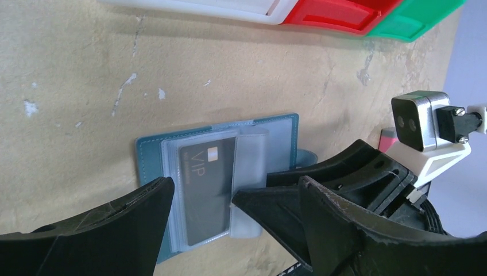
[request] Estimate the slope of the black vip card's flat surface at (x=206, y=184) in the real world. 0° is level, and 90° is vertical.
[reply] 6 degrees
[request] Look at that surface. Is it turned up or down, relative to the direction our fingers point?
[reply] up
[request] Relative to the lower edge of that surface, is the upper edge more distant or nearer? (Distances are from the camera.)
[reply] nearer
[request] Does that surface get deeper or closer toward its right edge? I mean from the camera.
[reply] deeper
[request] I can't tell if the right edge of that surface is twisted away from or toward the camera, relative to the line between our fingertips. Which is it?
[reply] away
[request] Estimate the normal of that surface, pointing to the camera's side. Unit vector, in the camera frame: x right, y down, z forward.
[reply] x=0.52, y=0.20, z=-0.83
